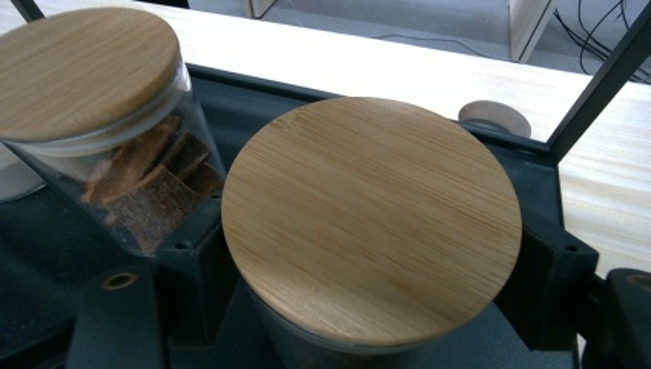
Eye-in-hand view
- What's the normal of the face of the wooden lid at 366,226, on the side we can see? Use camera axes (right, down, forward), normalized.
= (0.00, -0.59, -0.81)
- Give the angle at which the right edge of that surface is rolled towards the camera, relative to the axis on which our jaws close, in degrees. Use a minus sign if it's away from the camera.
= 1
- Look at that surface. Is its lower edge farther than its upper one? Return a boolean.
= false
